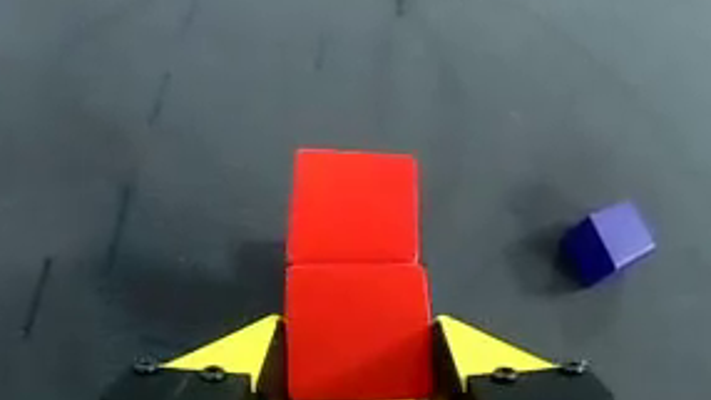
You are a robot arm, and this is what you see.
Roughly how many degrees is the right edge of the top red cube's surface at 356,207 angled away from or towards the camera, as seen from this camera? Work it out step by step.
Normal (right, down, forward): [0.06, -0.45, -0.89]
Result: 4° away
